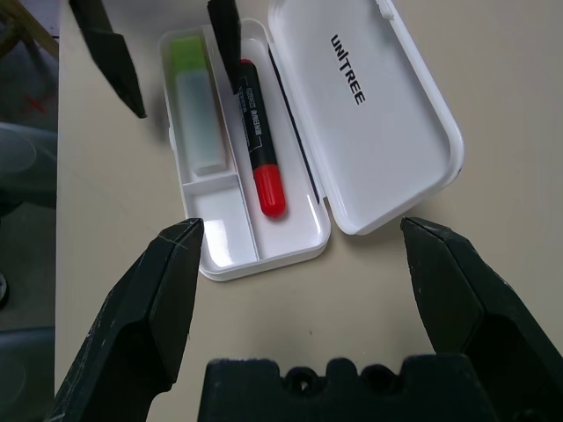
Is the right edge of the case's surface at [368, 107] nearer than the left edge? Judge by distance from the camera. Yes
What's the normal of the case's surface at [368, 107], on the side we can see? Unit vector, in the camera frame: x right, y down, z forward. (-0.84, 0.02, -0.54)
